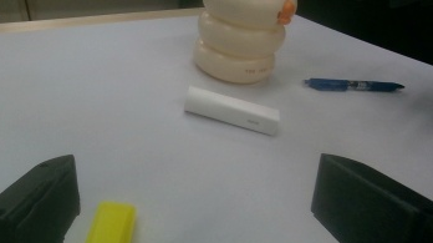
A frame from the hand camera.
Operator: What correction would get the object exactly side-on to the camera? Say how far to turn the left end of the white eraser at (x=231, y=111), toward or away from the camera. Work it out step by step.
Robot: Ends: left (x=186, y=98); right (x=278, y=125)
Axis, right to left (right, down, forward): [-0.96, -0.29, -0.02]
Result: Turn it away from the camera by 4°
